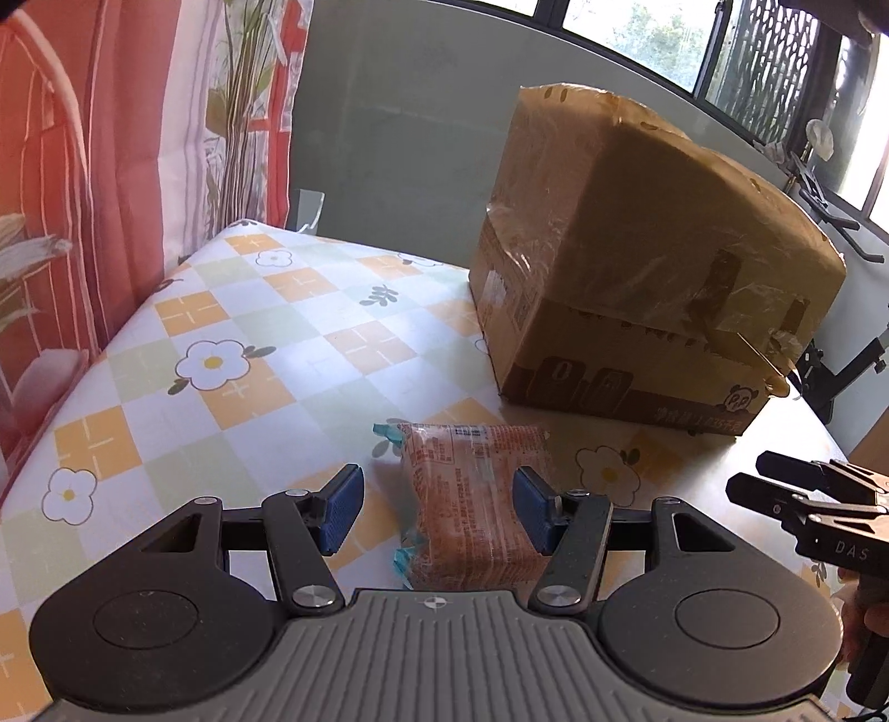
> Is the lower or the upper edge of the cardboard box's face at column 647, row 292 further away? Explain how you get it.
Normal (right, down, forward): (0.02, 0.62, -0.78)
Result: Lower.
